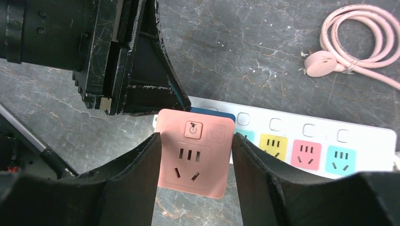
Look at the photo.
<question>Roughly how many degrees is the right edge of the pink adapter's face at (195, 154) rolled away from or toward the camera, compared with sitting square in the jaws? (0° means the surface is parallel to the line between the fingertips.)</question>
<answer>Toward the camera by 6 degrees</answer>
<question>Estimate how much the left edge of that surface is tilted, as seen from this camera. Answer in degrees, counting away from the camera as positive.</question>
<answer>7</answer>
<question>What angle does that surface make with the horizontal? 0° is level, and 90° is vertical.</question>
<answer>2 degrees</answer>
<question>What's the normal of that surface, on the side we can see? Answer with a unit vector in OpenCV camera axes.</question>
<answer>x=-0.10, y=-0.04, z=-0.99</answer>
